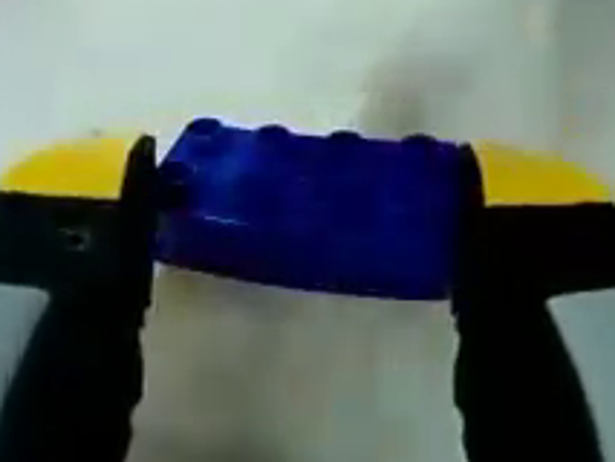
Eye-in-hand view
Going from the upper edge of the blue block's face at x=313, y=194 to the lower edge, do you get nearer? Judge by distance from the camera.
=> Yes
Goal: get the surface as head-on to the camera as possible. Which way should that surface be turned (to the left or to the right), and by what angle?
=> Turn it to the right by 5 degrees
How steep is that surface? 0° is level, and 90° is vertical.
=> 7 degrees
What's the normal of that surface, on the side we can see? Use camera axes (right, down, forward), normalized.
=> [-0.07, -0.58, -0.81]
